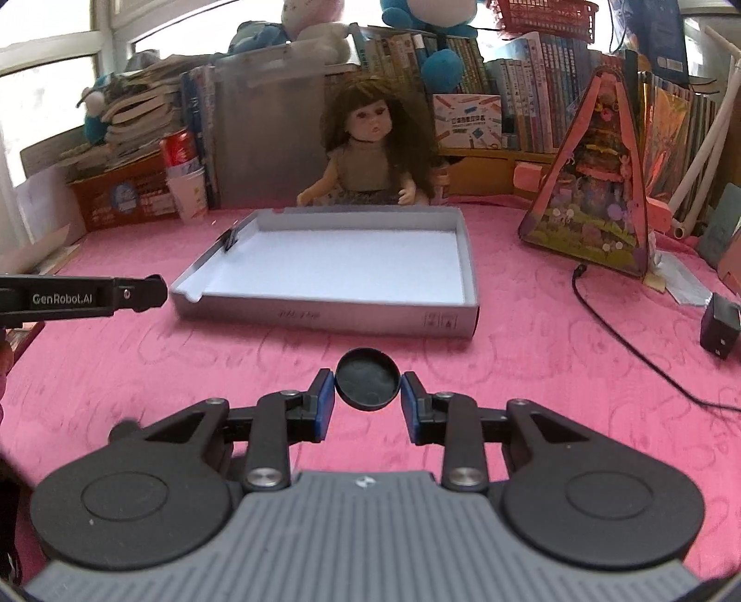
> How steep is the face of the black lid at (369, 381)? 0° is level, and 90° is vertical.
20°
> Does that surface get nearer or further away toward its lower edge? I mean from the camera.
nearer
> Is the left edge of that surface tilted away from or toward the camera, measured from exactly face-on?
toward
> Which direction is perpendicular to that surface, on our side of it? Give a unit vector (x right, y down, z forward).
[0.21, -0.66, -0.72]
